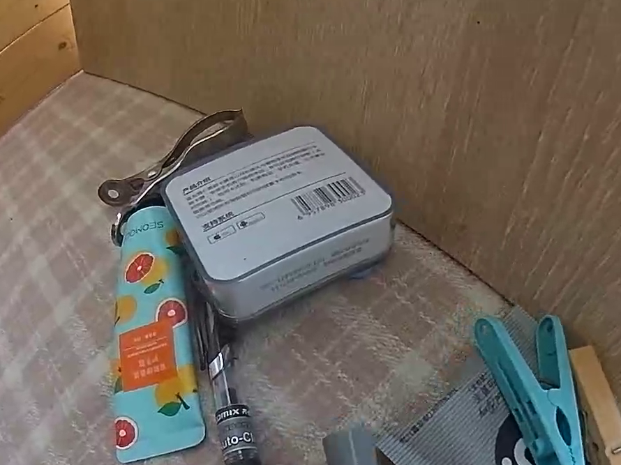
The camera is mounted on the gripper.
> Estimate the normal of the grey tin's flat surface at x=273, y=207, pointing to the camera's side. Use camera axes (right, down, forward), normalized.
x=-0.07, y=-0.69, z=-0.72
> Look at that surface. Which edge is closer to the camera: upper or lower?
Lower
